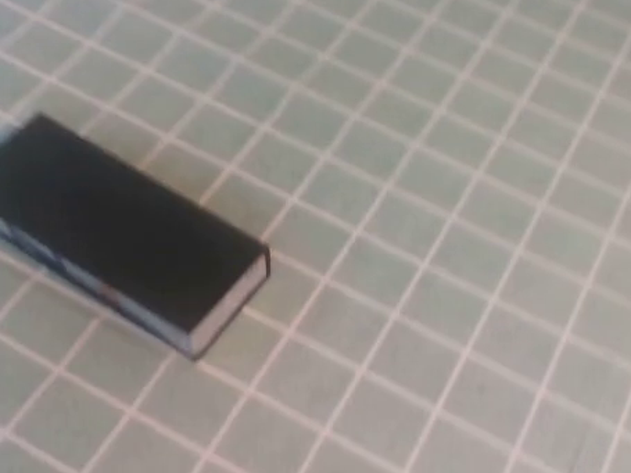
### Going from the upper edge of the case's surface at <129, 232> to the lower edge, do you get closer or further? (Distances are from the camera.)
Closer.

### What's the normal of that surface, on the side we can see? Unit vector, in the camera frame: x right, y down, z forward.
x=0.00, y=-0.51, z=-0.86

